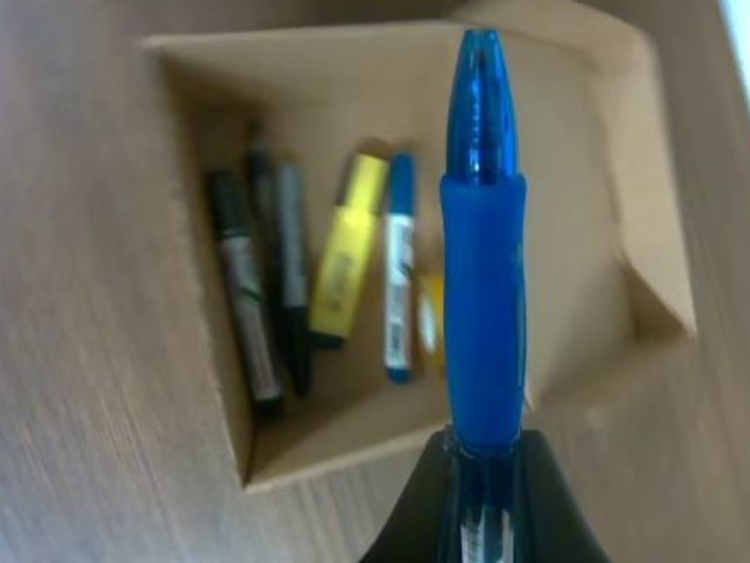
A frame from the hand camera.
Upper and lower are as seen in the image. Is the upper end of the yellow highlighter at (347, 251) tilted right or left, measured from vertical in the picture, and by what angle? right by 15 degrees
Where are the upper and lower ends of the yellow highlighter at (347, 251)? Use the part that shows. (372, 156) and (322, 347)
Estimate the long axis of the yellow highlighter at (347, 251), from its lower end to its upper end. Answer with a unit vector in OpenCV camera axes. (0.24, -0.97, -0.03)
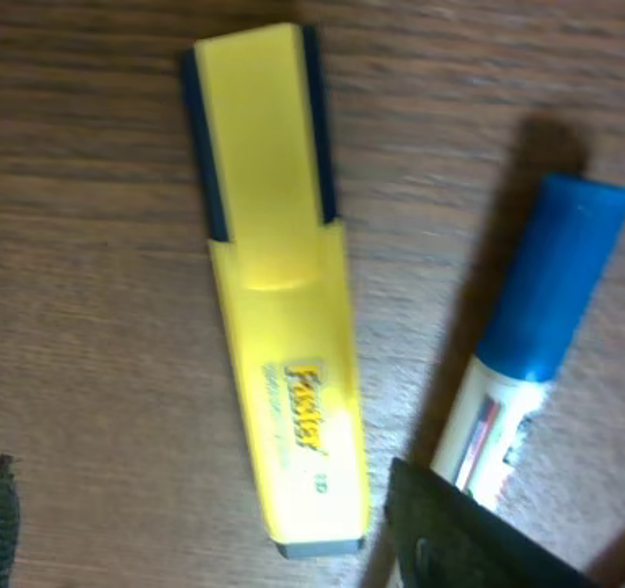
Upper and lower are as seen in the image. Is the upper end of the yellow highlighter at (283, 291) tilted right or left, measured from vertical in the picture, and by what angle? left by 8 degrees
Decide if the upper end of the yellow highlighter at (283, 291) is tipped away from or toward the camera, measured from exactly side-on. toward
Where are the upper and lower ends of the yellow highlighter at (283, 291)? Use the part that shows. (245, 31) and (321, 555)
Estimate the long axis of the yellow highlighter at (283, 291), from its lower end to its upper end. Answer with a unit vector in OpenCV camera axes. (-0.11, -0.90, -0.42)
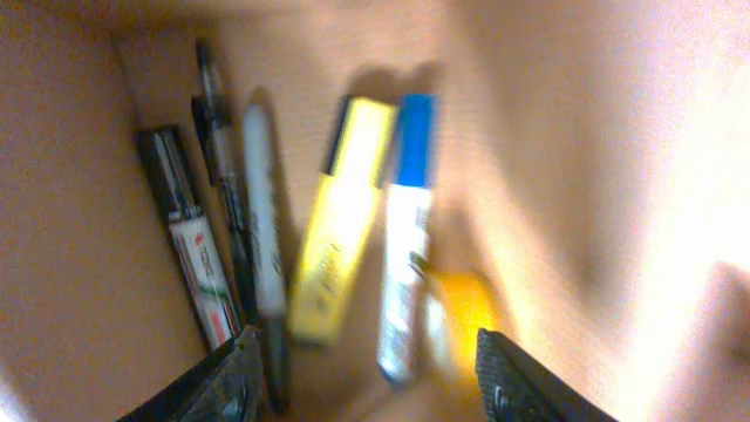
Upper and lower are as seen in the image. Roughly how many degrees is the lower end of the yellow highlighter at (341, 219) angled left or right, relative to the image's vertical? left by 15 degrees
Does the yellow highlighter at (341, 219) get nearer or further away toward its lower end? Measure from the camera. further away
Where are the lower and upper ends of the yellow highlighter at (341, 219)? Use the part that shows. (308, 343) and (373, 100)
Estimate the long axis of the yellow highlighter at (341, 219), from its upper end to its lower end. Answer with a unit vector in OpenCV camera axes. (-0.27, 0.93, 0.25)
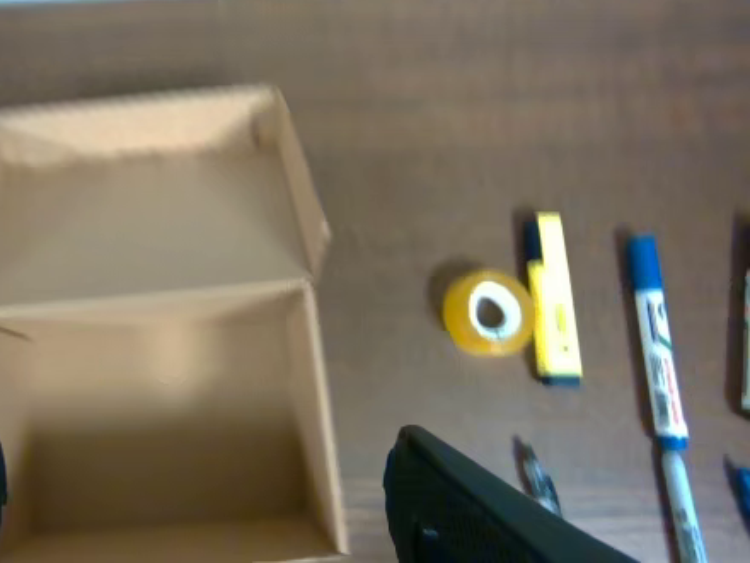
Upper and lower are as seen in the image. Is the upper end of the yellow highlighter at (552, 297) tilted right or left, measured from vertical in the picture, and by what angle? left by 7 degrees
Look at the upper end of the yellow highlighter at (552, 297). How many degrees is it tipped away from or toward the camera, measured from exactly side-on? away by 8 degrees
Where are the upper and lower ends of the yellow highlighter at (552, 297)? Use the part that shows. (542, 212) and (562, 384)
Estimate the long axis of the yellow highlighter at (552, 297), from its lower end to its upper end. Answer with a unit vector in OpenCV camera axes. (-0.04, -0.98, 0.18)
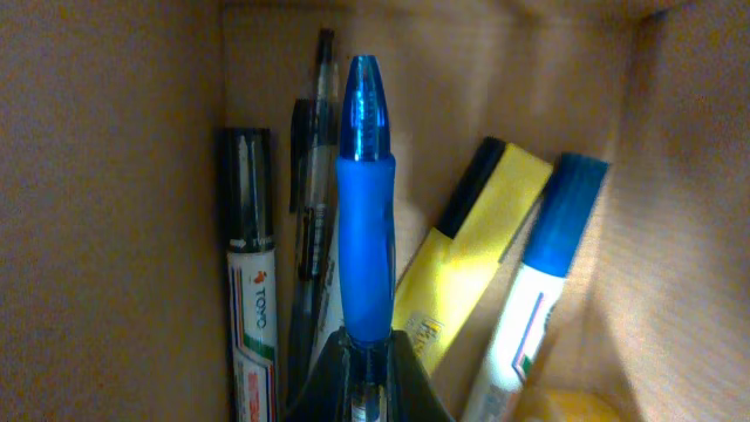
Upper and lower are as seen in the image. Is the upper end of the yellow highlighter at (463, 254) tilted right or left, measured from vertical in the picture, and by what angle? right by 31 degrees
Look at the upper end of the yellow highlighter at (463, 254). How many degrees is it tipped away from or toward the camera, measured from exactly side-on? toward by 10 degrees
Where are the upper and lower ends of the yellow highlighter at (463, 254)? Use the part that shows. (525, 150) and (401, 356)
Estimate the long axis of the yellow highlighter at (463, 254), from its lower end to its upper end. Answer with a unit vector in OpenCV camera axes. (0.47, -0.87, -0.18)
